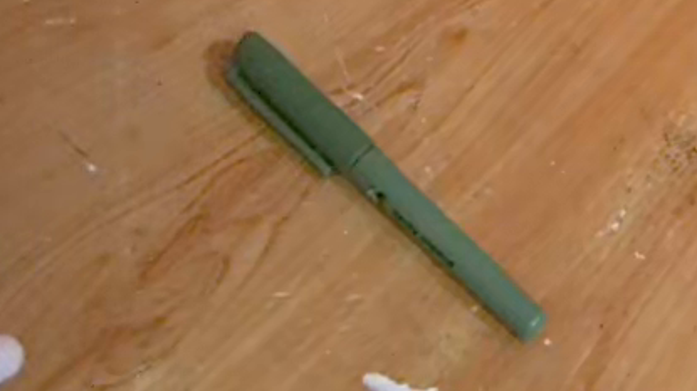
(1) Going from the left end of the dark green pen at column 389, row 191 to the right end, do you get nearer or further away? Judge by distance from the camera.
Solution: nearer
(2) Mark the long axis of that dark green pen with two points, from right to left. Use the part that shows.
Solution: column 541, row 327 and column 230, row 48
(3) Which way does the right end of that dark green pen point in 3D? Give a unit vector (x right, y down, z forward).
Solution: [0.71, 0.65, -0.25]
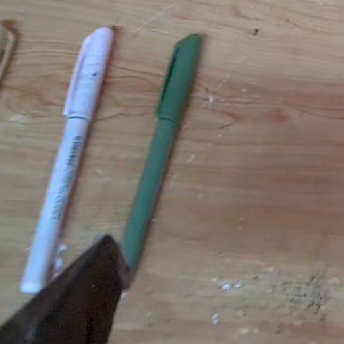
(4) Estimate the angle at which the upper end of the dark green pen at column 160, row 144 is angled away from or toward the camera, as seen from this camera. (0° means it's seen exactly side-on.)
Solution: 19° away from the camera
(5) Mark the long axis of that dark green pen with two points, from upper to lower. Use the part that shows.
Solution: column 192, row 32 and column 123, row 276
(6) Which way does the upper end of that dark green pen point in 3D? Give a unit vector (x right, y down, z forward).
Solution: [0.21, -0.94, 0.27]
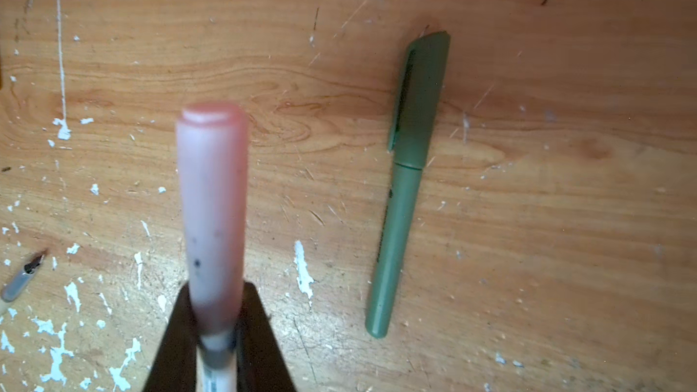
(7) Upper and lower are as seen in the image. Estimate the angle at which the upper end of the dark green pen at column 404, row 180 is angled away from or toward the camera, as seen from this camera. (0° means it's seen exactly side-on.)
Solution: 11° toward the camera
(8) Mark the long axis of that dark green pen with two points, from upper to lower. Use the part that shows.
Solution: column 429, row 31 and column 376, row 337
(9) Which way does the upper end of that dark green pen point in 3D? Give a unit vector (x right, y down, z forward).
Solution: [0.19, -0.95, -0.24]
